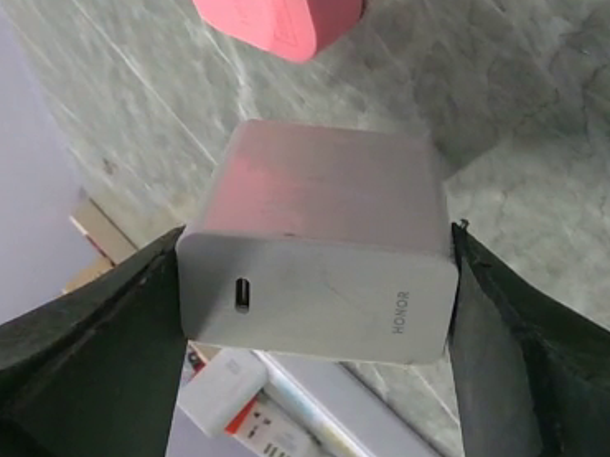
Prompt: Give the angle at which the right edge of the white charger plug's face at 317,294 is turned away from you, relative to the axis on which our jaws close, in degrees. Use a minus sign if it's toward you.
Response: -4

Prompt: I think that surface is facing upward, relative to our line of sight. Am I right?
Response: nope

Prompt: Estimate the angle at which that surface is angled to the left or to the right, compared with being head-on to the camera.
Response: to the left by 8 degrees

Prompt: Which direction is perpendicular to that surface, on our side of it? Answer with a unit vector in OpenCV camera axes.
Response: (-0.13, 0.50, -0.86)

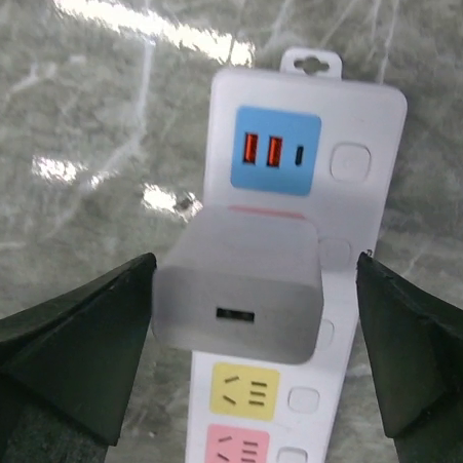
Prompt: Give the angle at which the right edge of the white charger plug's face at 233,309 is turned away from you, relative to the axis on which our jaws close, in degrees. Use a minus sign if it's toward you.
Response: -3

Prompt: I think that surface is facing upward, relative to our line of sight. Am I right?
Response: nope

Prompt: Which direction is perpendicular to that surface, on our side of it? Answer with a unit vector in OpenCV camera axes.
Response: (-0.15, 0.31, -0.94)

